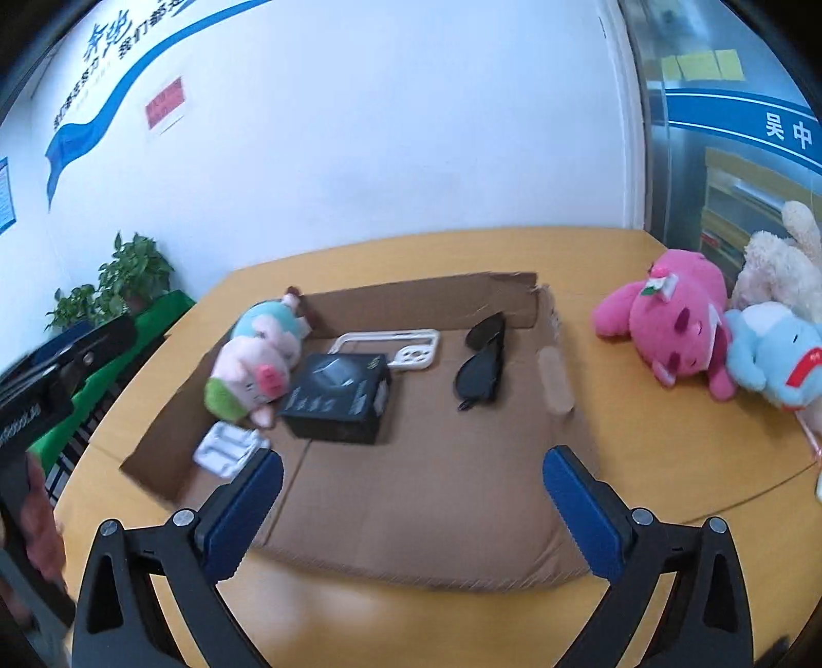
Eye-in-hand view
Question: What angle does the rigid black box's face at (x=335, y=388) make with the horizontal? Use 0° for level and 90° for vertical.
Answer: 3 degrees

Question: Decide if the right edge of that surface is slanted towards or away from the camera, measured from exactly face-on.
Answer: Towards

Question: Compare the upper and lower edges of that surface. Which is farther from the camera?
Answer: Upper

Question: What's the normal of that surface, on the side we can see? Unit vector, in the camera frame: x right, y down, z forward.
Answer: x=-0.13, y=-0.80, z=-0.59

